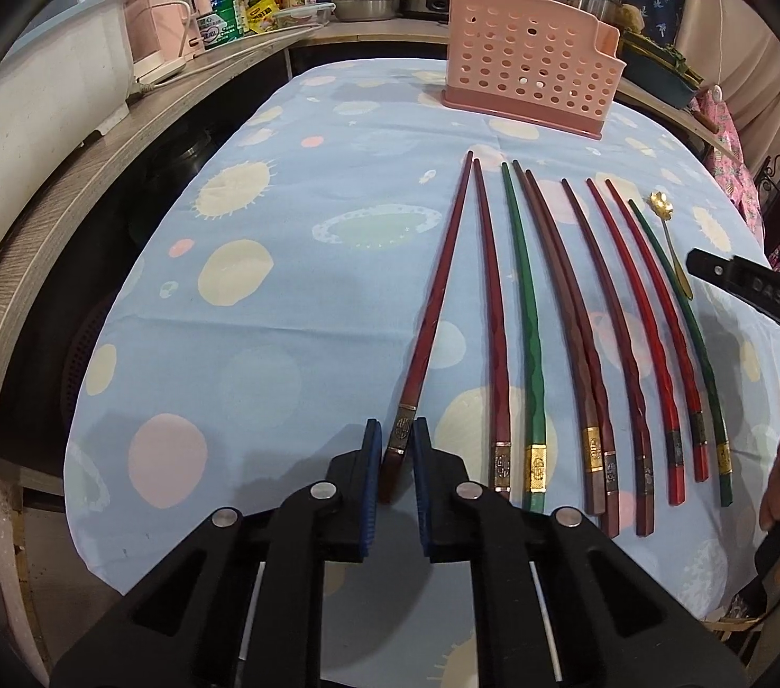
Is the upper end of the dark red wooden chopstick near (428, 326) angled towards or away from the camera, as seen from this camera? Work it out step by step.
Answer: Ends: upper (470, 151); lower (380, 502)
Axis, lower to upper (right, down, forward): [0.27, -0.87, 0.42]
Result: away from the camera
